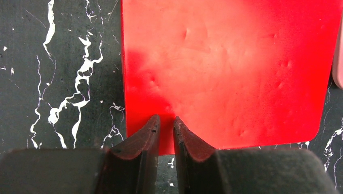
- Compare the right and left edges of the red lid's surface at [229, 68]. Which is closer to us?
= the left edge
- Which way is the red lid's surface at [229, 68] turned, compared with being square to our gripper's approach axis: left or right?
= right
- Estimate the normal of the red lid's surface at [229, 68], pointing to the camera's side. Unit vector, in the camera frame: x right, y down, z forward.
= x=0.20, y=0.17, z=-0.97
